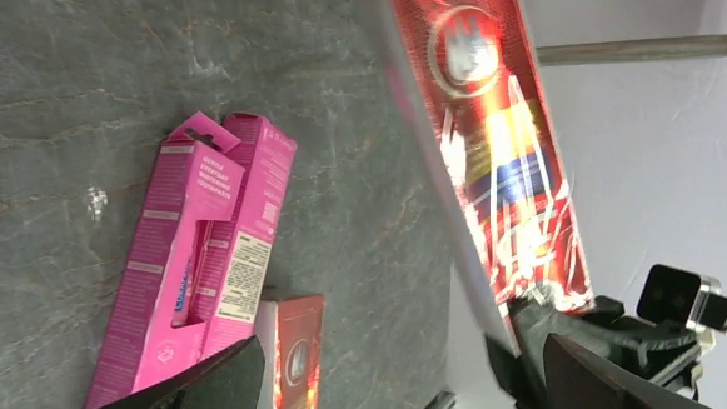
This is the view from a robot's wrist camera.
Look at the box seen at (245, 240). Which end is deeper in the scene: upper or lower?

the upper end

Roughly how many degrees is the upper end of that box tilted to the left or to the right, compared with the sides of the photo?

to the right by 15°

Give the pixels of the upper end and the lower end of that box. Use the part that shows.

(277, 121) and (213, 360)

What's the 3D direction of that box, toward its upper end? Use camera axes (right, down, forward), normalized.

x=0.23, y=-0.93, z=0.27

